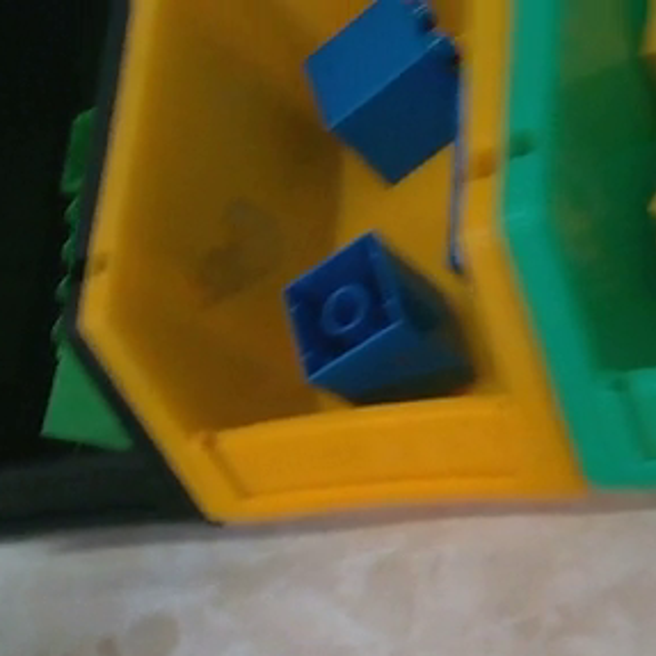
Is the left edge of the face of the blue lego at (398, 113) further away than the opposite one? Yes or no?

No.

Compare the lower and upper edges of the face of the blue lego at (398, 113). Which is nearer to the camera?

The upper edge.

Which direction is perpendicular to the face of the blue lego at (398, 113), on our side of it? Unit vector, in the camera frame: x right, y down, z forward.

[0.21, 0.73, -0.65]

